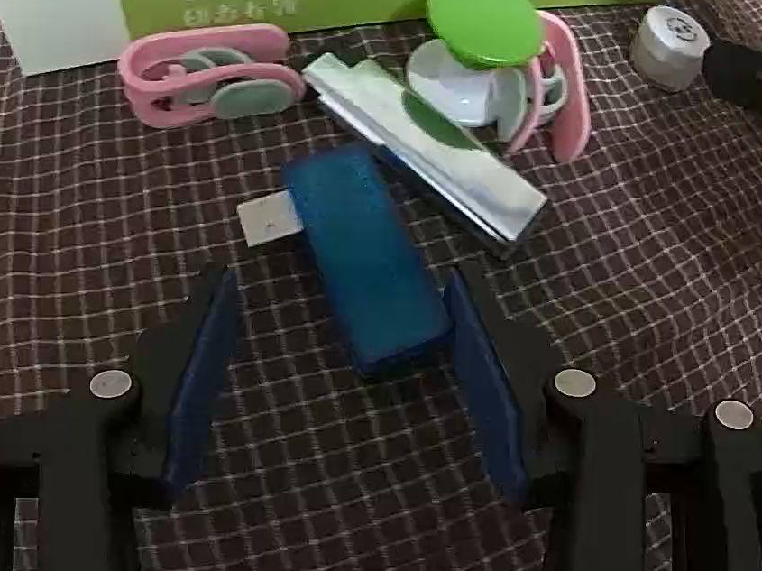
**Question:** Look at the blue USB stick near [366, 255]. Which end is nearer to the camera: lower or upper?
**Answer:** the lower end

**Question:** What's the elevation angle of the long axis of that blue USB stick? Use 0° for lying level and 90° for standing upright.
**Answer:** 1°

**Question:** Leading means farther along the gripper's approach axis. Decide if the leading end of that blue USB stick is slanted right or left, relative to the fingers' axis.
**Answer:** left

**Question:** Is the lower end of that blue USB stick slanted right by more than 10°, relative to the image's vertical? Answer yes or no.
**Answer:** yes

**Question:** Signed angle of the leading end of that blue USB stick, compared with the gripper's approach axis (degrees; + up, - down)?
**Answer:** 38

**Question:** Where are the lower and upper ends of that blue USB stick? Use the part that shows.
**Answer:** [408, 360] and [323, 149]

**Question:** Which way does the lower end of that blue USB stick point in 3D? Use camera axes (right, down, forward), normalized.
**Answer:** x=0.36, y=0.88, z=-0.31

